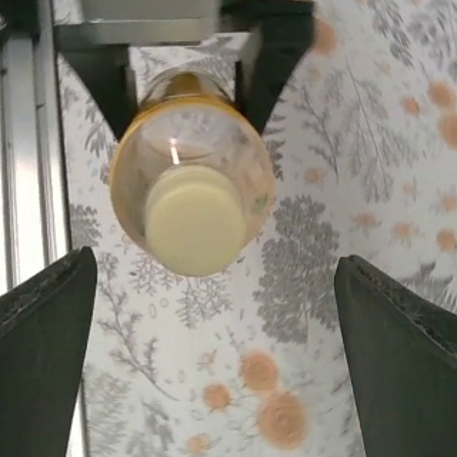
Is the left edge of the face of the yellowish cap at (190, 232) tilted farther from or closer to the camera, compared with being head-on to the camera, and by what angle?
closer to the camera by 1°
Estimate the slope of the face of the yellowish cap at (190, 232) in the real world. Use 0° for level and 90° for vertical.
38°
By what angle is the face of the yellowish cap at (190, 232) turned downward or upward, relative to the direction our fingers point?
upward by 32°
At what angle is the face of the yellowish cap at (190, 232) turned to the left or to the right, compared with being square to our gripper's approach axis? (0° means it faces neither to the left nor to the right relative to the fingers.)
to the right by 5°
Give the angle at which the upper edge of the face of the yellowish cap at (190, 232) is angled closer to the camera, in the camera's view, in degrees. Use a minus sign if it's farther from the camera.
22
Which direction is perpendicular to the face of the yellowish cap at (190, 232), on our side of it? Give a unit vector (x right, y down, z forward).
x=0.07, y=0.36, z=-0.93
